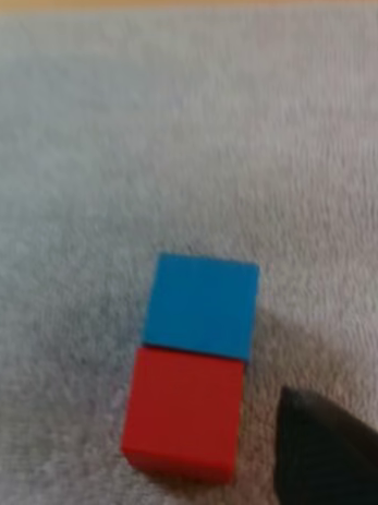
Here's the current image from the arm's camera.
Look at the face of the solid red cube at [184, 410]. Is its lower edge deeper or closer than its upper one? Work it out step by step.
Normal (right, down, forward): [-0.01, -0.48, -0.88]
Result: Closer.
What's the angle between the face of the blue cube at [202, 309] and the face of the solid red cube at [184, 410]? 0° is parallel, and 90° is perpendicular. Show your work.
Normal (right, down, forward): [0.00, -0.49, -0.87]
Other normal: [-0.01, -0.48, -0.88]
Result: 1 degree.
